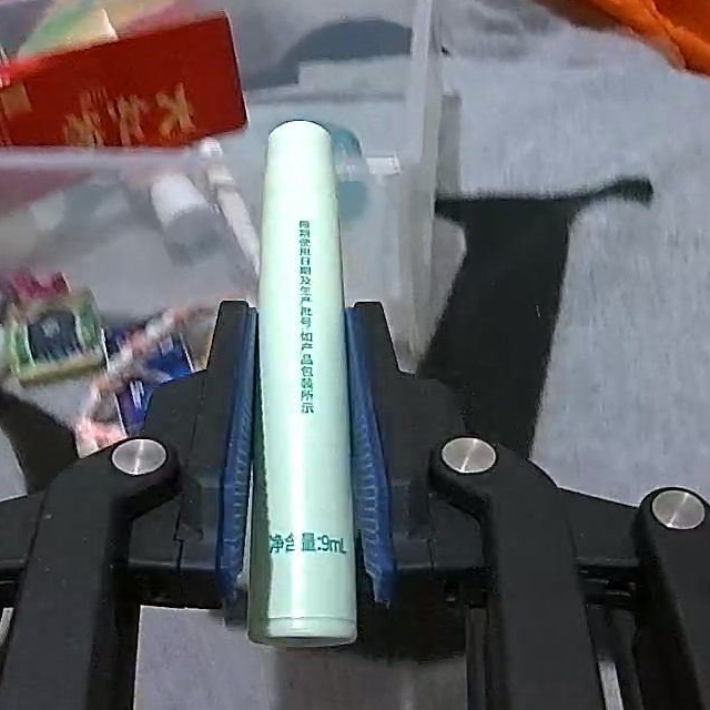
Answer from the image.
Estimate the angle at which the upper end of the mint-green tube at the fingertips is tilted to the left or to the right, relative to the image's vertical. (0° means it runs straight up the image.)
left by 1 degree
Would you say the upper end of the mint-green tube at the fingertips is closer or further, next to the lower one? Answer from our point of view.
further
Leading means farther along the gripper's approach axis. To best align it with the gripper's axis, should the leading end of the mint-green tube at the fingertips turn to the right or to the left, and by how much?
0 degrees
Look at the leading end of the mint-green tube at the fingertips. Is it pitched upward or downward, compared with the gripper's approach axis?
up
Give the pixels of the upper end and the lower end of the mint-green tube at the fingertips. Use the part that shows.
299,121 and 304,648
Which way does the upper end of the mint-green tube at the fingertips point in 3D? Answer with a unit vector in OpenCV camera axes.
x=-0.06, y=-0.84, z=0.53
